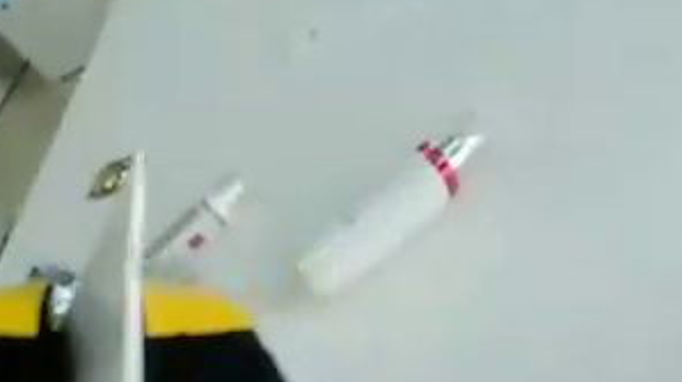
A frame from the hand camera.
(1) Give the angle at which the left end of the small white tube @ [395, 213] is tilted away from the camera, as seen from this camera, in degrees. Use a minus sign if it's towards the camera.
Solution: -4
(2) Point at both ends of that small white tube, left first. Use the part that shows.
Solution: [307, 286] and [476, 131]
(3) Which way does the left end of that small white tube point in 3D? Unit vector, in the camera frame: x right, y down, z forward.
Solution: [-0.77, 0.64, 0.00]
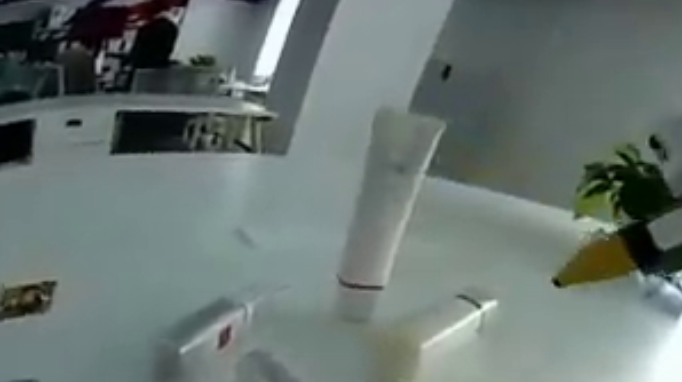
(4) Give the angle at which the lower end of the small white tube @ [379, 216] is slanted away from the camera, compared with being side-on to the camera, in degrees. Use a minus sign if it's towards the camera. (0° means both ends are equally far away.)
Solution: 13
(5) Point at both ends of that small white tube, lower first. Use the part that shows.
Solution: [351, 320] and [412, 114]
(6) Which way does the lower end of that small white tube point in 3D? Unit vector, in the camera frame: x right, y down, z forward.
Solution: [-0.23, 0.96, 0.18]
